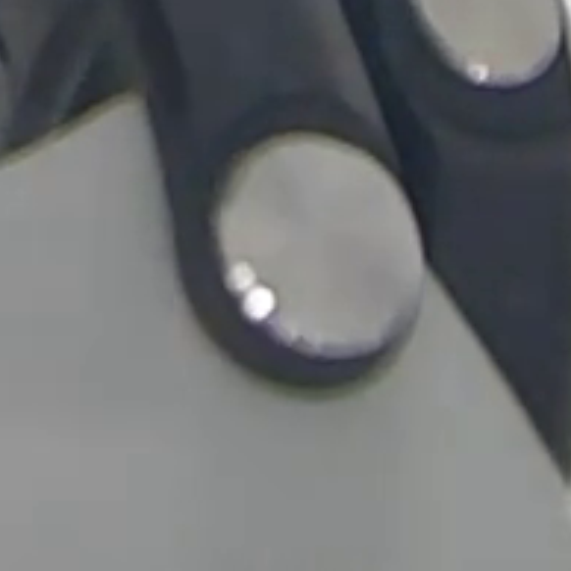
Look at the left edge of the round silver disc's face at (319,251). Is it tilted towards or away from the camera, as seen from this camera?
Towards.
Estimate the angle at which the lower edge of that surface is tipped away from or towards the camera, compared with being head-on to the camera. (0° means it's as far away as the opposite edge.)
18 deg towards.
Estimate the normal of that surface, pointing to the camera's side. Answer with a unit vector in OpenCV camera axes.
[0.29, -0.27, -0.92]
